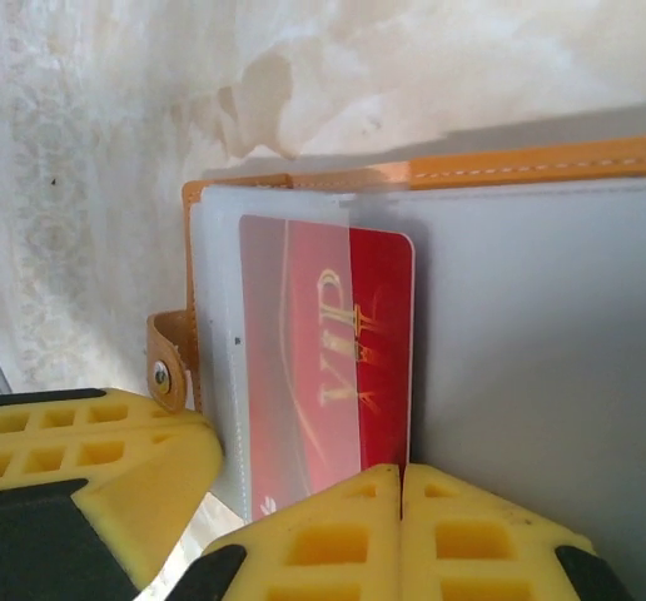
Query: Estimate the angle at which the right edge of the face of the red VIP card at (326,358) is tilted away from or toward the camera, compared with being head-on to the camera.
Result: toward by 53 degrees
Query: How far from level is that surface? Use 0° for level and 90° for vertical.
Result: 2 degrees
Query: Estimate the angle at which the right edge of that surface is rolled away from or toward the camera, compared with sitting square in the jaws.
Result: toward by 43 degrees
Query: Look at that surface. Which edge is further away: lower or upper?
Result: lower
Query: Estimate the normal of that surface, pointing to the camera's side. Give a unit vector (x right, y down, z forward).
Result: [-0.79, 0.11, -0.61]
